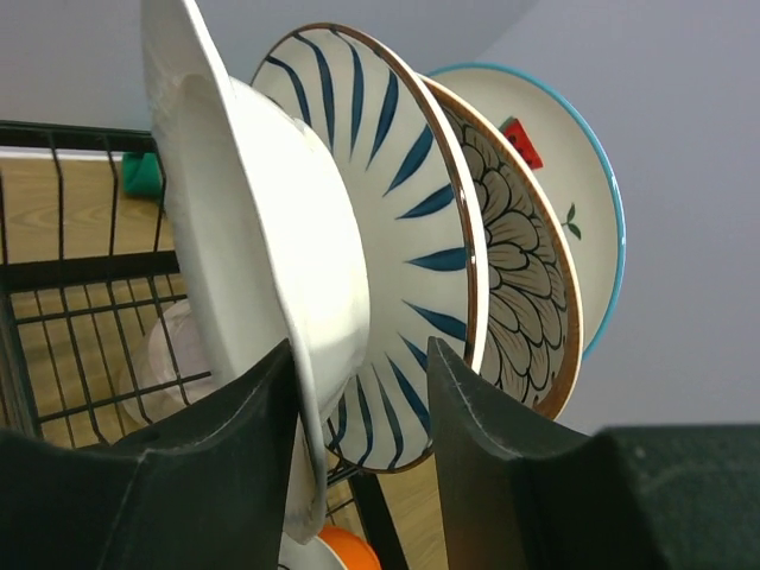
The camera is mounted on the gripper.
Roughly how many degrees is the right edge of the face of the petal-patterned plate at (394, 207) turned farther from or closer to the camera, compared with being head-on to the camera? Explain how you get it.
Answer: Normal (right, down, forward): x=-0.79, y=0.20, z=-0.58
Result: Closer to the camera by 51°
